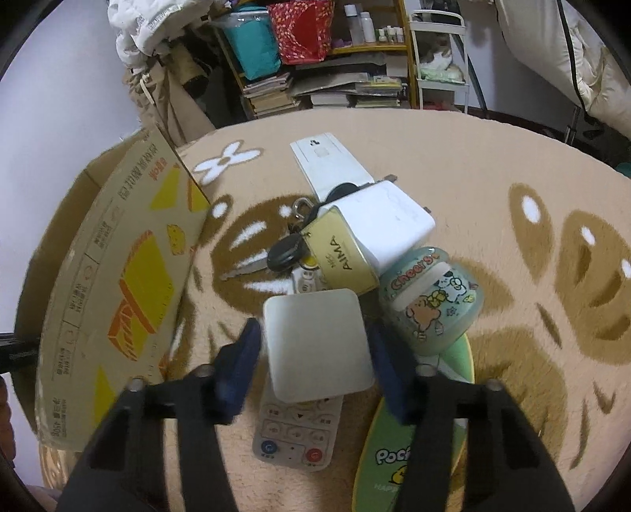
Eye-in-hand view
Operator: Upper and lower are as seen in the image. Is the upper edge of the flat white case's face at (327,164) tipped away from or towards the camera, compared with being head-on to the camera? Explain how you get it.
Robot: Normal (right, down, forward): (-0.16, -0.57, -0.80)
Result: Away.
